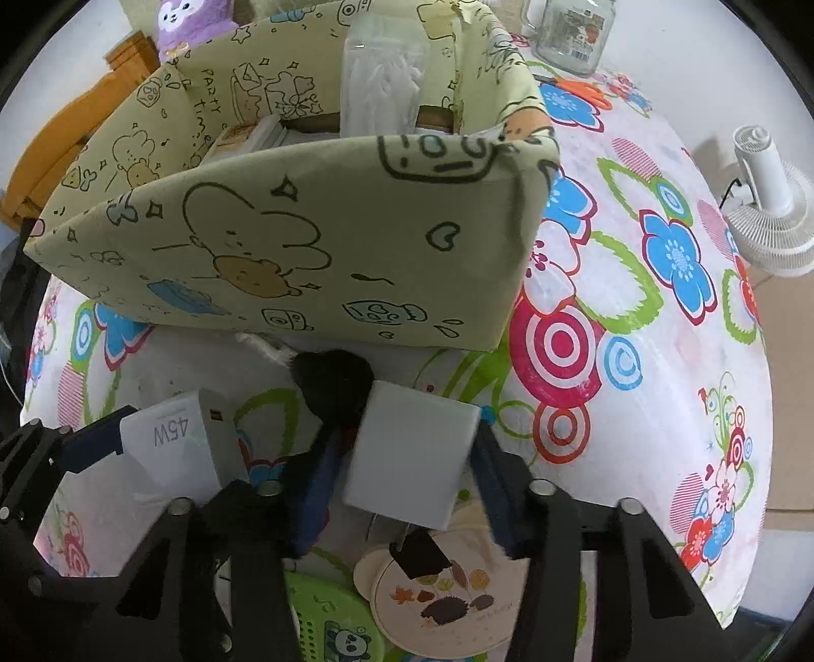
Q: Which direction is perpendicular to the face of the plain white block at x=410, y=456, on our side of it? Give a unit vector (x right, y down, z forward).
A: (-0.04, -0.30, -0.95)
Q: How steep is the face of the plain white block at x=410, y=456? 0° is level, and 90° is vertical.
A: 1°.
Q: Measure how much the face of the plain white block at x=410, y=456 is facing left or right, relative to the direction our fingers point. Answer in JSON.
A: {"direction": "left", "degrees": 3}
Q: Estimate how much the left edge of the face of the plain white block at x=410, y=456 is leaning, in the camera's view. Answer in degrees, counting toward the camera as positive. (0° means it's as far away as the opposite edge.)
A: -2
